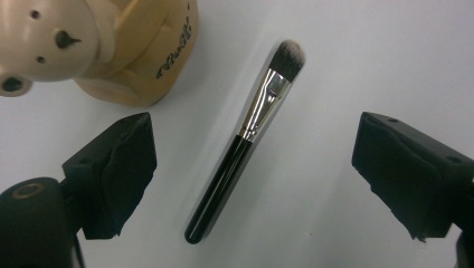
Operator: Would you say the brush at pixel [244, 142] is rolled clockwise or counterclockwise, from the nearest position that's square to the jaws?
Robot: CW
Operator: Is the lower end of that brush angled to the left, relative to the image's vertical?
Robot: yes
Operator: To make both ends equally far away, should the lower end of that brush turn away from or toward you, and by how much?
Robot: turn it 1° away from me
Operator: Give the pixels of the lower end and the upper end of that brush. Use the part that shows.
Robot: [192, 244] and [296, 42]
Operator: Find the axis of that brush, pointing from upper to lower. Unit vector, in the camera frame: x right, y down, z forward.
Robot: [-0.46, 0.89, -0.03]
